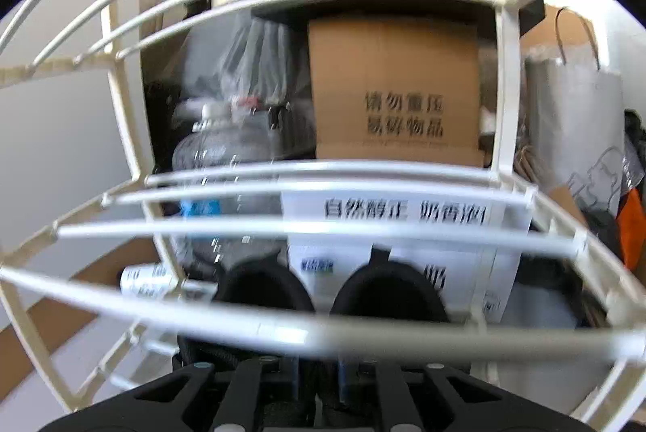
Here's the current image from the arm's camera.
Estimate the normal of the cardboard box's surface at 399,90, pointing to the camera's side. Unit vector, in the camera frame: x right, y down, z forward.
(-0.17, 0.33, -0.93)
